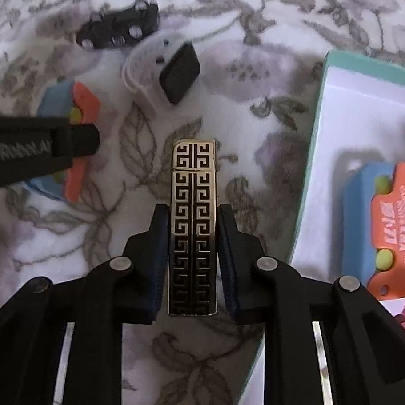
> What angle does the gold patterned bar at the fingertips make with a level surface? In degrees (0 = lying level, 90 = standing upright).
3 degrees
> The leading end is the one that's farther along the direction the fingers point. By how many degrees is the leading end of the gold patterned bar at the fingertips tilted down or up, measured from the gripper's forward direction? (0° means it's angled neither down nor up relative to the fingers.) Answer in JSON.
{"direction": "up", "degrees": 52}
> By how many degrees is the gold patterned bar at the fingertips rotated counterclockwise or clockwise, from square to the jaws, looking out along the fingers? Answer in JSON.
{"direction": "none", "degrees": 0}
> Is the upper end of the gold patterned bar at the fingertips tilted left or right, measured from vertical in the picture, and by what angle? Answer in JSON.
{"direction": "none", "degrees": 0}
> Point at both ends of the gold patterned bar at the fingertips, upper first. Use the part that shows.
(192, 139) and (193, 315)
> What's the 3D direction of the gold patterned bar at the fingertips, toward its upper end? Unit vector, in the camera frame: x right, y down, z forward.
x=-0.01, y=-0.98, z=0.18
